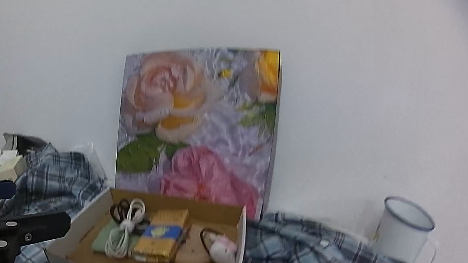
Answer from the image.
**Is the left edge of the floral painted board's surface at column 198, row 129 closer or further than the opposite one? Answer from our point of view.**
Further

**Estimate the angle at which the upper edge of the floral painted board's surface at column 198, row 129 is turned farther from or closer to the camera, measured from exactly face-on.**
Farther from the camera by 4 deg

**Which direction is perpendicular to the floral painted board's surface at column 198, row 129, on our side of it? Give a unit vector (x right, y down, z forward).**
x=-0.23, y=-0.07, z=-0.97

